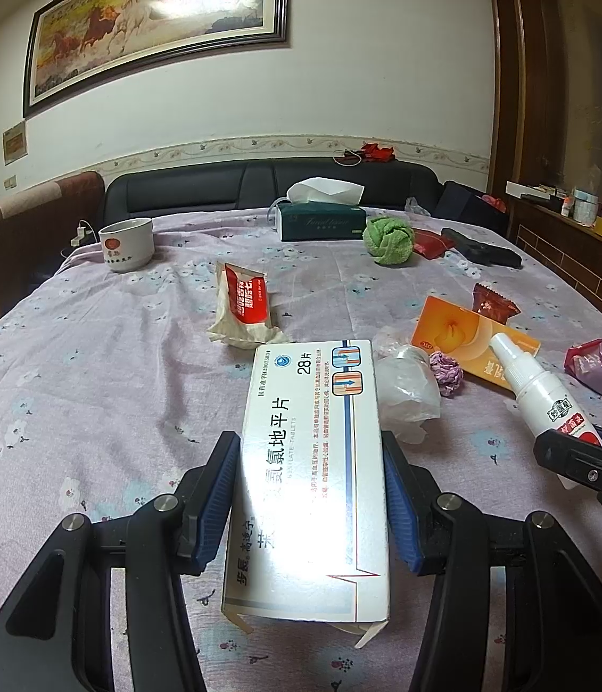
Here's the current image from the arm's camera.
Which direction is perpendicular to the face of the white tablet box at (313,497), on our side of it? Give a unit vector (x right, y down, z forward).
x=-0.17, y=-0.69, z=-0.70

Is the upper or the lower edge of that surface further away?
upper

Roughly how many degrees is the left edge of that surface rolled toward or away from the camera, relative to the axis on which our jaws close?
away by 9 deg

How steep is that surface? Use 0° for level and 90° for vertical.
15 deg

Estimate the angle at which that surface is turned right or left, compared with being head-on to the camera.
left by 8 deg

